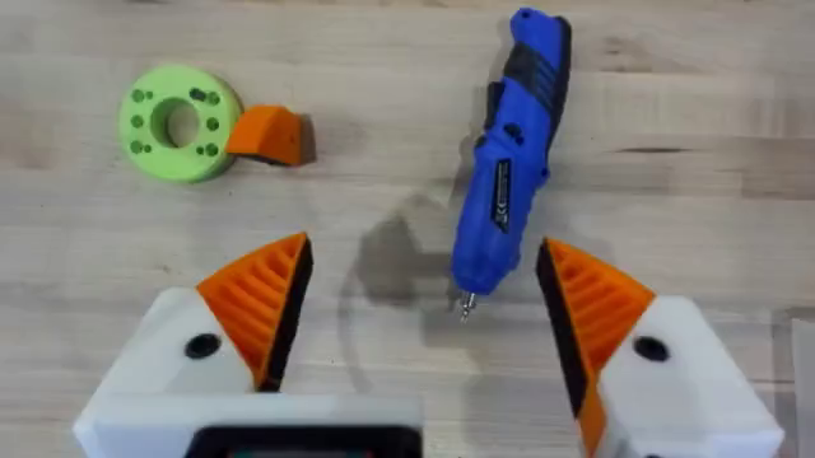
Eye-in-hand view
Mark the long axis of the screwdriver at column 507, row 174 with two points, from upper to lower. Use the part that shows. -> column 555, row 13 and column 464, row 320
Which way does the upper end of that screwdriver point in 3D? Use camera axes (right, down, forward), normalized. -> (0.28, -0.96, -0.01)
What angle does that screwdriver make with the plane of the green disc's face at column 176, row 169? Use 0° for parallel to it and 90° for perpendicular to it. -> 3°
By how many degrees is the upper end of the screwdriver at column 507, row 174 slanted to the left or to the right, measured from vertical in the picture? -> right by 16°
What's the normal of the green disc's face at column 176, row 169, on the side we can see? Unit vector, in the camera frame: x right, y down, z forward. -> (-0.06, 0.05, -1.00)
